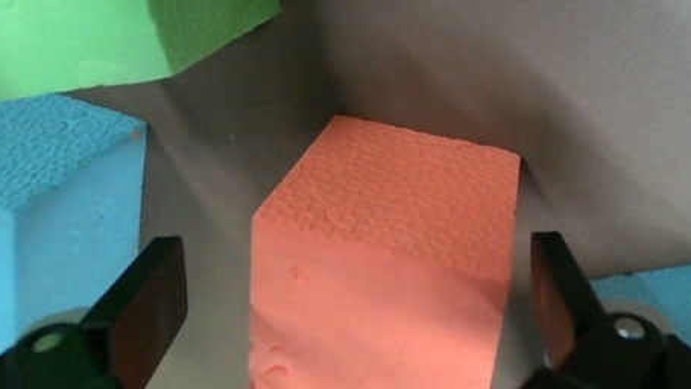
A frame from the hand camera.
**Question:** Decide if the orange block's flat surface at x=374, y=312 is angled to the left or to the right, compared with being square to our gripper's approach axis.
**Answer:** left

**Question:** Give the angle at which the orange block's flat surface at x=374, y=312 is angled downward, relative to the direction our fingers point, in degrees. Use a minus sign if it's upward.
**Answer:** 7

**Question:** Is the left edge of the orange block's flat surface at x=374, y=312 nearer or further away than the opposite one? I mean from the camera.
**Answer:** further away

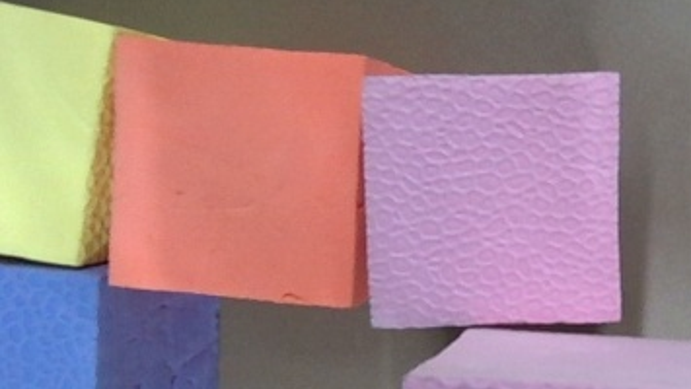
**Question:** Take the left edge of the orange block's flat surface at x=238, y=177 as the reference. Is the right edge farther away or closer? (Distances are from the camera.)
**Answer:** closer

